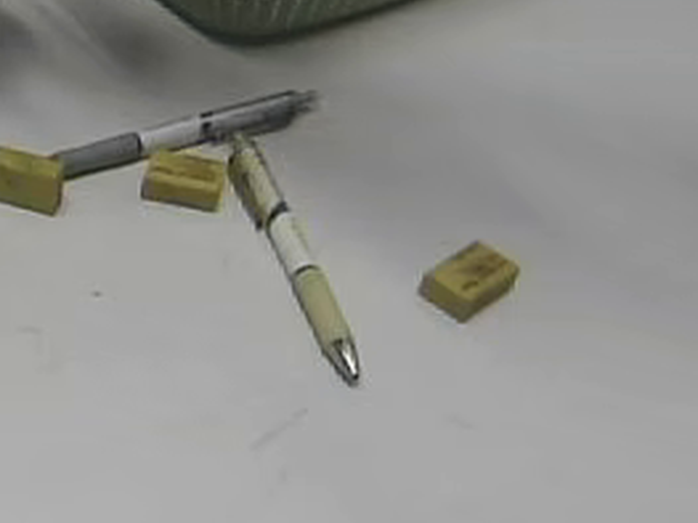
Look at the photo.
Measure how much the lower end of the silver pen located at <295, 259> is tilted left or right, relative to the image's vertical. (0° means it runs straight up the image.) 28° right
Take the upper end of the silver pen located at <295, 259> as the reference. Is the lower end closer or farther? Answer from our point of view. Closer
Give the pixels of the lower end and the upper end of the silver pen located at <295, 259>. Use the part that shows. <359, 382> and <232, 138>
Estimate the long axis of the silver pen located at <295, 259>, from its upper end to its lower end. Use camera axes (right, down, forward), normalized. (0.37, 0.68, -0.64)
